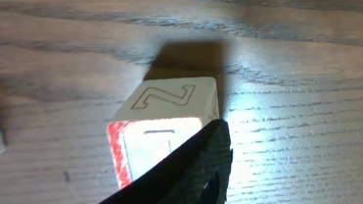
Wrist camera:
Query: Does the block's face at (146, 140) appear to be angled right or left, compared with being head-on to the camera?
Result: left
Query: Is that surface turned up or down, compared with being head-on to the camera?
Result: down
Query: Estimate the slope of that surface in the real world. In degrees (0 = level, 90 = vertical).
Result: 7°
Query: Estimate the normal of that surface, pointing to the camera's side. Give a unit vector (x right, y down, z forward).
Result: (-0.21, 0.38, -0.90)
